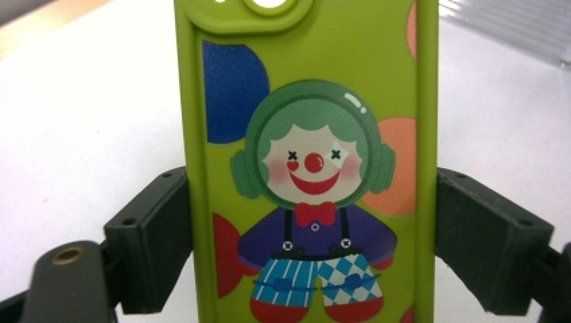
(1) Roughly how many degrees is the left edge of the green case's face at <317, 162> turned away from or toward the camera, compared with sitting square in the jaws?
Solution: 1° toward.
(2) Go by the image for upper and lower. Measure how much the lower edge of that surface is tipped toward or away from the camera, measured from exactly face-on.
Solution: 8° away.
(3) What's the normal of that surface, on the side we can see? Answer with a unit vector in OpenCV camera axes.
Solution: (0.01, 0.13, -0.99)
